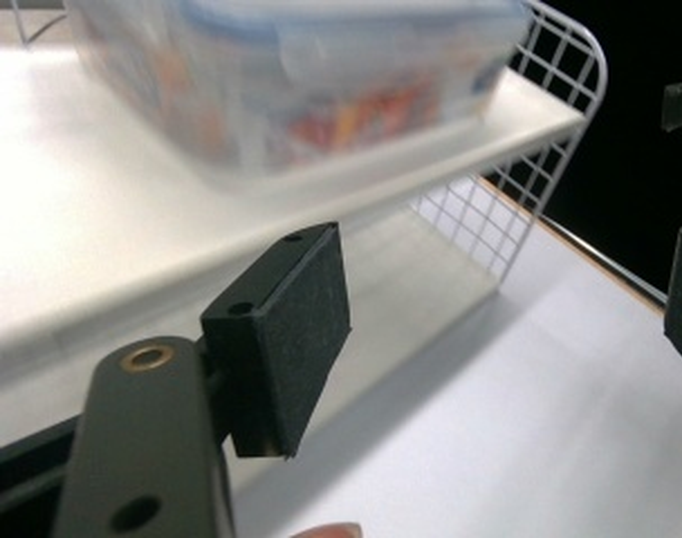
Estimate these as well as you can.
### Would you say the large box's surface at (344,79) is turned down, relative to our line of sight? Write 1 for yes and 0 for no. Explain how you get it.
Normal (right, down, forward): x=0.60, y=0.65, z=-0.47
Result: 1

